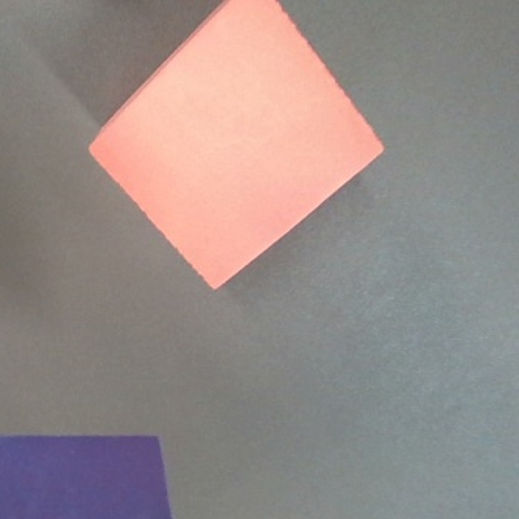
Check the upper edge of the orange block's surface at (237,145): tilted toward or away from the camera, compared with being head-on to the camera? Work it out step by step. Normal (right, down, forward): x=0.13, y=0.31, z=-0.94
Result: Toward.
